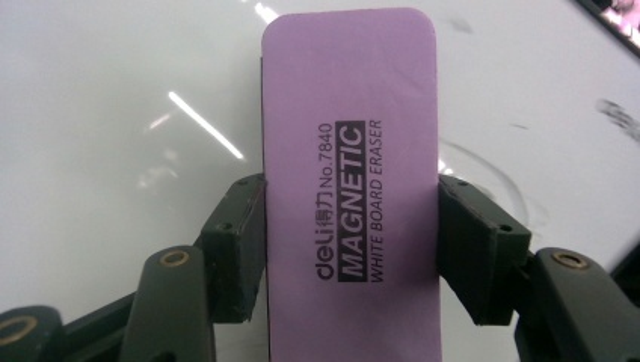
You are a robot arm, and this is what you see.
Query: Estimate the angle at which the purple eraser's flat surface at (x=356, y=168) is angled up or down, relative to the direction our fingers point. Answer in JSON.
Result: {"direction": "up", "degrees": 15}
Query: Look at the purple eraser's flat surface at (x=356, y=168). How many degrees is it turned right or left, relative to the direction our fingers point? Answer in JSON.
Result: {"direction": "left", "degrees": 5}
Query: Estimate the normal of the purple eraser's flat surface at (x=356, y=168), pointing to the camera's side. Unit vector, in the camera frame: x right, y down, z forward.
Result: [-0.07, 0.06, -1.00]
